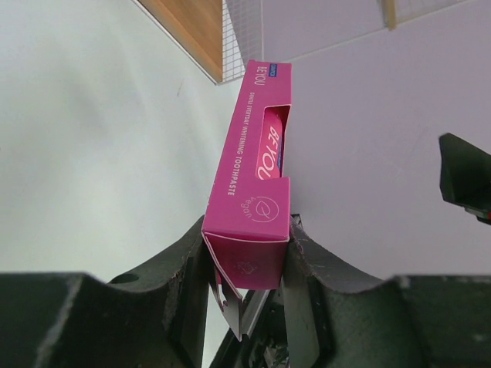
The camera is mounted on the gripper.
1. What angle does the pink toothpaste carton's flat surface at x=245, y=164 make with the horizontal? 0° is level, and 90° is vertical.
65 degrees
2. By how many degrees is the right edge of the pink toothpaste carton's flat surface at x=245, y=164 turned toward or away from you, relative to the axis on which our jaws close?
2 degrees away from me
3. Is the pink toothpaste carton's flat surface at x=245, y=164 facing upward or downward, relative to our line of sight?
Upward
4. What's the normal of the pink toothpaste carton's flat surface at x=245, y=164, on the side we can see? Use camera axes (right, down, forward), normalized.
[0.02, -0.71, -0.71]
